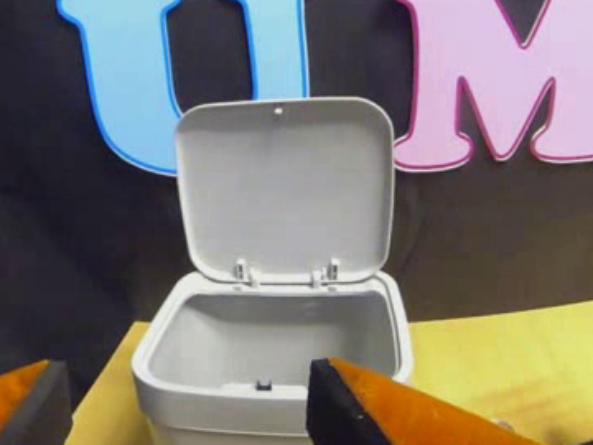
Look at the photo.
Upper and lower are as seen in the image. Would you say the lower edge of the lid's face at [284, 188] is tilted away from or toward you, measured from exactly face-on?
Away.

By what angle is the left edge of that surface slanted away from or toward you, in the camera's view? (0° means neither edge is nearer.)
0 degrees.

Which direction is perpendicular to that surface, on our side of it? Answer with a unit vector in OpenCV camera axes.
(0.03, 0.48, -0.88)

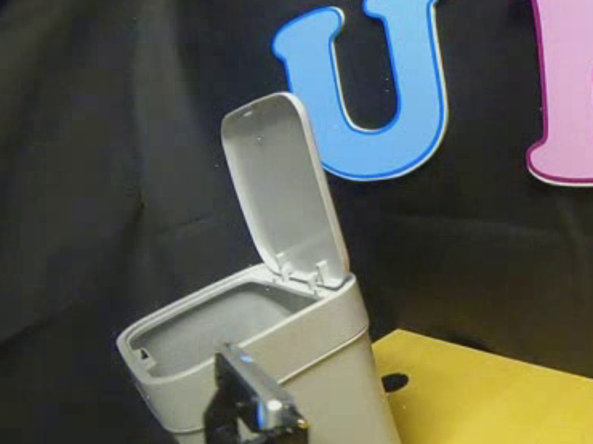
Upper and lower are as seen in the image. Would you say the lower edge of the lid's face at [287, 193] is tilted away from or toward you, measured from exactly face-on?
Away.

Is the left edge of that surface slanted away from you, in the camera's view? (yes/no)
Yes.

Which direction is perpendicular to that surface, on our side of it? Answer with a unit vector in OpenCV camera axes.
(-0.83, 0.37, -0.41)

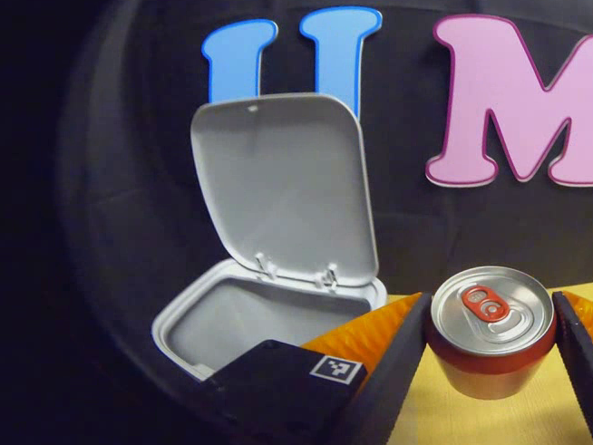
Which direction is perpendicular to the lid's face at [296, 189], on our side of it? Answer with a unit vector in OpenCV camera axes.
(-0.42, 0.48, -0.77)

